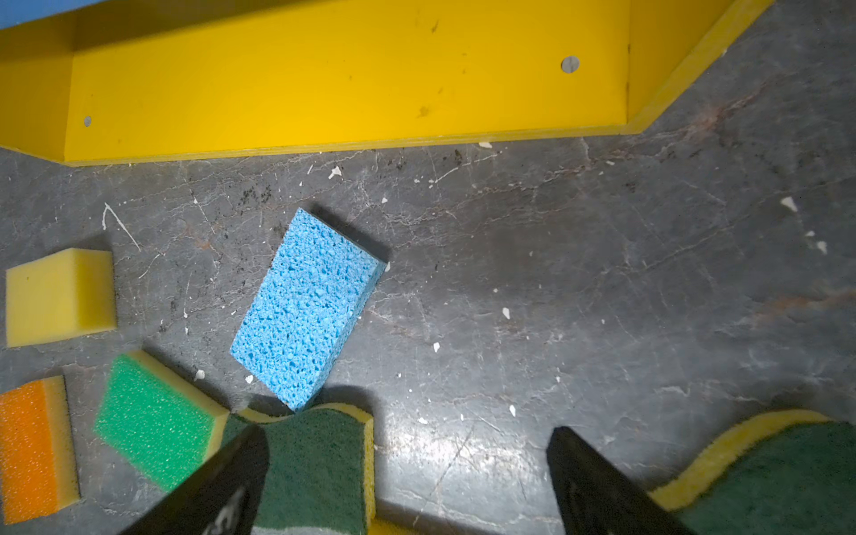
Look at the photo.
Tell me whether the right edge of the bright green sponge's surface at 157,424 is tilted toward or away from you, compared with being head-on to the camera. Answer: Toward
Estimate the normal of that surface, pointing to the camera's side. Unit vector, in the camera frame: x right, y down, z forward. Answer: (-0.19, -0.05, -0.98)
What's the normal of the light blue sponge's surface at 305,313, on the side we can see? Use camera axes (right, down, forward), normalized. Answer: (-0.21, -0.04, -0.98)
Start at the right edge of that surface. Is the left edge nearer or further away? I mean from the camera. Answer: Further away
